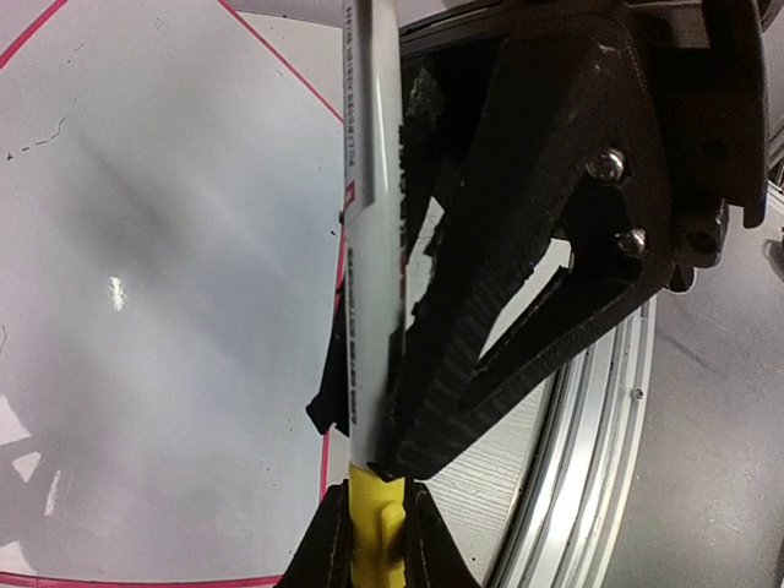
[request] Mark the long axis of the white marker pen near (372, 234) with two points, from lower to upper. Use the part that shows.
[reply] (372, 468) and (374, 0)
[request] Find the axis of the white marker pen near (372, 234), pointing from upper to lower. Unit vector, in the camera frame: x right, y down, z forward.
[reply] x=-0.01, y=0.99, z=0.16
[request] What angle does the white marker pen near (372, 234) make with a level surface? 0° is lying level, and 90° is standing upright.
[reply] 36°
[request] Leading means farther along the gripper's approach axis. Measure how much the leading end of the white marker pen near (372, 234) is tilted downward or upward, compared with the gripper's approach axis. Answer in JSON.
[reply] {"direction": "up", "degrees": 73}
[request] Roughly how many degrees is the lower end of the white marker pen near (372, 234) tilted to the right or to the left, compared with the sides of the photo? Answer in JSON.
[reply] {"direction": "none", "degrees": 0}
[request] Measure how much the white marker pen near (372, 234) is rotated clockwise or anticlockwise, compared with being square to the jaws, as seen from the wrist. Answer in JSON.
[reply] {"direction": "clockwise", "degrees": 1}
